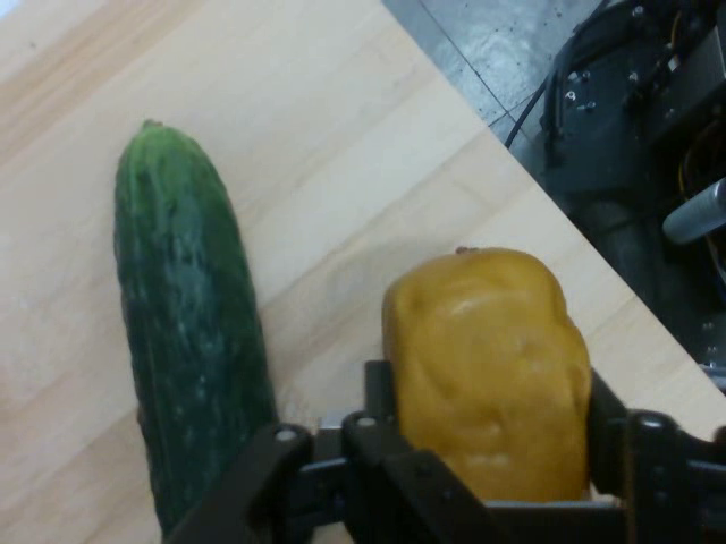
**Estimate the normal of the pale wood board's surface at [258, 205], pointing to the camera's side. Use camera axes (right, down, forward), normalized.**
(-0.06, -0.09, -0.99)

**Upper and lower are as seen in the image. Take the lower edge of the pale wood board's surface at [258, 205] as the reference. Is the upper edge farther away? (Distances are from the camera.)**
Yes.

